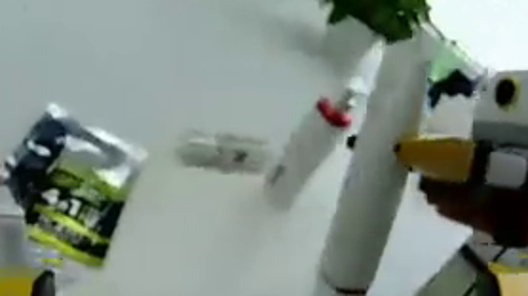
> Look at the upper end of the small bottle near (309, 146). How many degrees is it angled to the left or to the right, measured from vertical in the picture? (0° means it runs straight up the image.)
right by 35 degrees
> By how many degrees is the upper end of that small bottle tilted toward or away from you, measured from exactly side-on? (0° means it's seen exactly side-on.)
toward by 25 degrees
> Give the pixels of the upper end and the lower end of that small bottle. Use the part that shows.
(349, 89) and (269, 201)
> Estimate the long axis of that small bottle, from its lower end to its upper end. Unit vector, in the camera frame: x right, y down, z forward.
x=0.48, y=-0.74, z=-0.47
